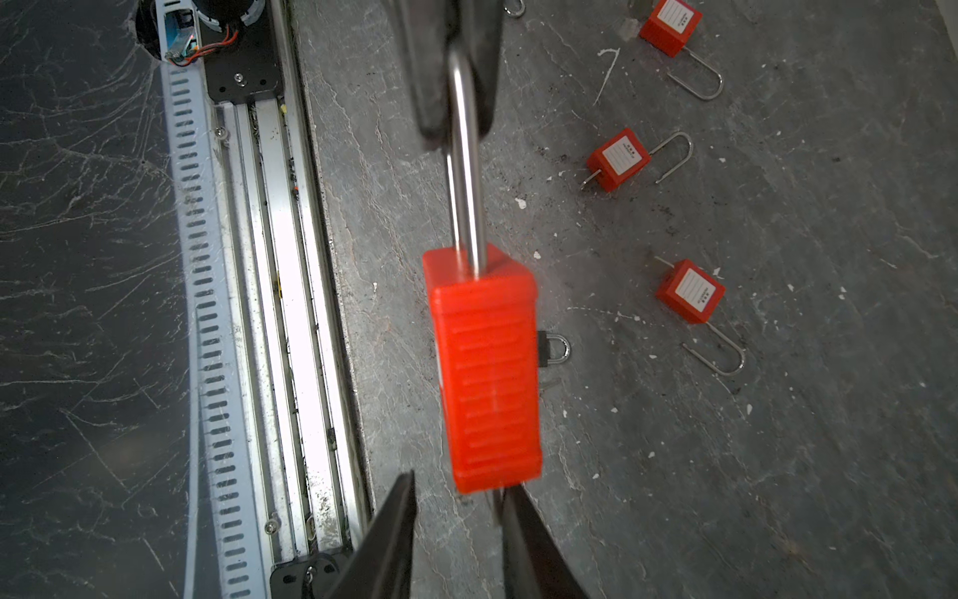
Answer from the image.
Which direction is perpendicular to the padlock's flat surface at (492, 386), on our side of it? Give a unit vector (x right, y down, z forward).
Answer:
[0.18, 0.30, -0.94]
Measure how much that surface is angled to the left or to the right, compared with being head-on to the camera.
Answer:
Right by 14°
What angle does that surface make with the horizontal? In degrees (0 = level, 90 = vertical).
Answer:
25°
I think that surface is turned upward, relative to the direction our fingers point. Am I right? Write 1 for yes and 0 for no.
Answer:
1
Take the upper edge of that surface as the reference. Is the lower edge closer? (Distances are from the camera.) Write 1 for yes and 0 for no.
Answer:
0
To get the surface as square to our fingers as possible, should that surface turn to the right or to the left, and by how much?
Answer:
Turn it left by 7°
